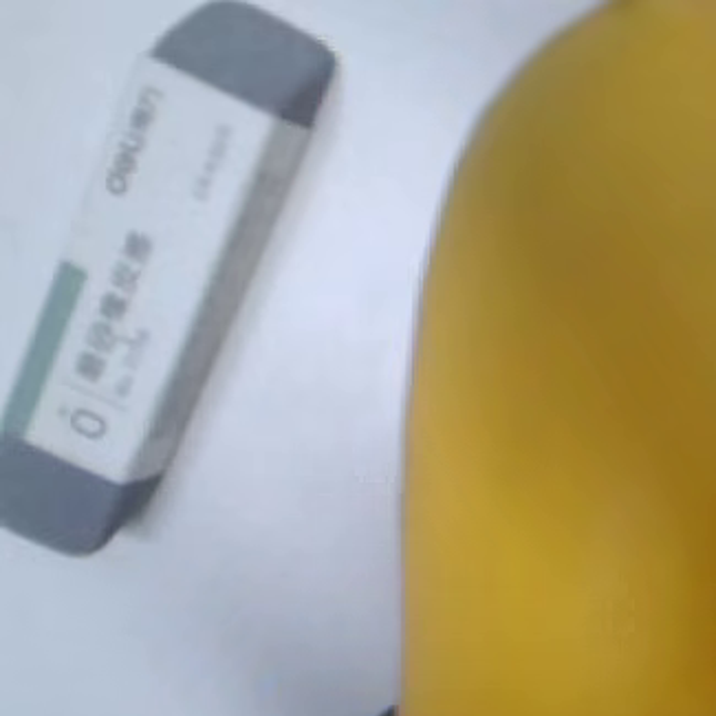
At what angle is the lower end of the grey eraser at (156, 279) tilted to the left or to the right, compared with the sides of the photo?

Left by 21°

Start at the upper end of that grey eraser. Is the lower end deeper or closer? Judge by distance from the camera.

Deeper

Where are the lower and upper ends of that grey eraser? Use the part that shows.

(50, 549) and (262, 9)

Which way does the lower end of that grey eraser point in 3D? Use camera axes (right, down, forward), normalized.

(-0.38, 0.91, 0.15)

